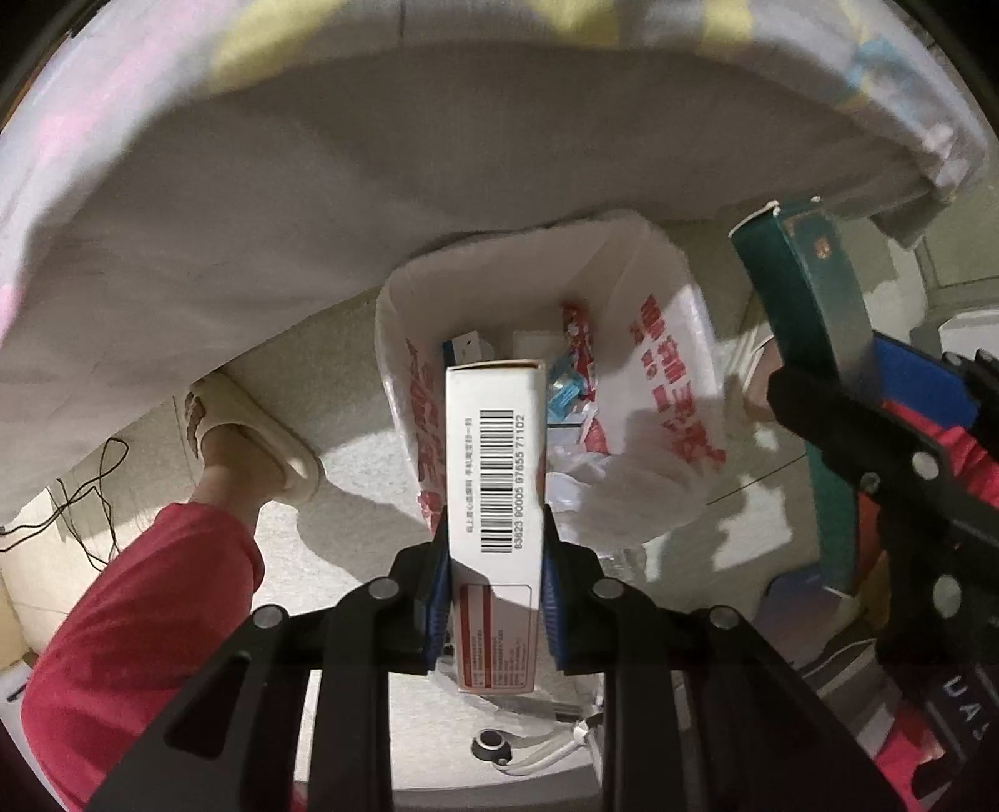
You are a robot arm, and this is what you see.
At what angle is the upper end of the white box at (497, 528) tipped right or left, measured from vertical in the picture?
0 degrees.

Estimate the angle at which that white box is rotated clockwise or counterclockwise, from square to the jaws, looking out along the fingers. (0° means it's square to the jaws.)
0 degrees.

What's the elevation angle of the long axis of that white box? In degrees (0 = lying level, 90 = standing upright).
2 degrees.

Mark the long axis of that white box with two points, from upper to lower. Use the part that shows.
(497, 361) and (496, 694)

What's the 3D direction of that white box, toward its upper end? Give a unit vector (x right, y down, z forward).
(0.00, -1.00, -0.01)

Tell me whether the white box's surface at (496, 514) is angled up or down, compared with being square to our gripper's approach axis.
Up.

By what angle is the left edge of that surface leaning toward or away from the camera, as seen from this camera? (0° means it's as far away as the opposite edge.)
0 degrees.

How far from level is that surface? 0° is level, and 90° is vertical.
2 degrees.

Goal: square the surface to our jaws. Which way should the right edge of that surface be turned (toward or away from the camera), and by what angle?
0 degrees.

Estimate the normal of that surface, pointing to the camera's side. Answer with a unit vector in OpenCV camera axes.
(0.01, 0.01, -1.00)

